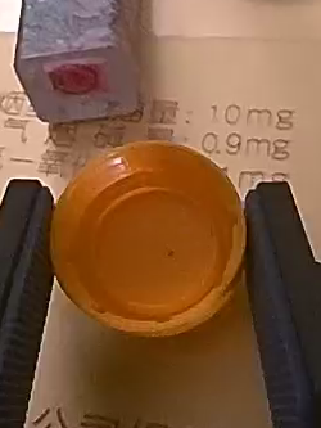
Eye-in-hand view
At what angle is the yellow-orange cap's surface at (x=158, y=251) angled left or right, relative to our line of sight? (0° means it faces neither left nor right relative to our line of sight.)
7 degrees left
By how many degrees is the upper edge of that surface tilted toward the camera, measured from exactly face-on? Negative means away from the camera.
0
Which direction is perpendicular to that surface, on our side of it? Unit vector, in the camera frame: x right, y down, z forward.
[-0.12, -0.05, -0.99]
